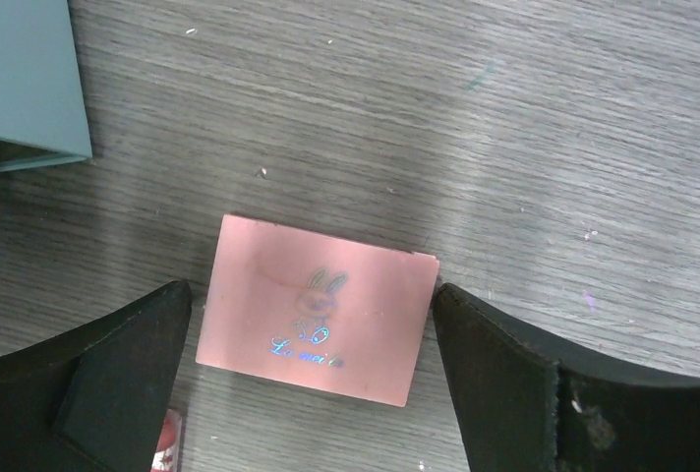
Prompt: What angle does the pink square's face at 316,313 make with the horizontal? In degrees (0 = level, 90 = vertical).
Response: 3°

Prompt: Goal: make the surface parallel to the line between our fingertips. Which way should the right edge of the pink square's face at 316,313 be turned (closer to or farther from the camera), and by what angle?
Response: turn it closer to the camera by 1°

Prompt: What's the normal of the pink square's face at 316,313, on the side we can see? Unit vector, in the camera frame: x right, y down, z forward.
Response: [0.11, 0.05, -0.99]

